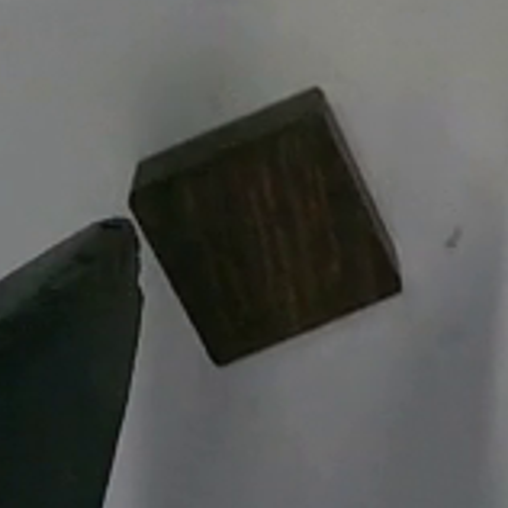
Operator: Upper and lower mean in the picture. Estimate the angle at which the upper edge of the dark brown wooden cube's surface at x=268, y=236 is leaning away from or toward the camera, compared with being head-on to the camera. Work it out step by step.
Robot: Normal (right, down, forward): x=0.01, y=0.41, z=-0.91
Result: toward by 23 degrees
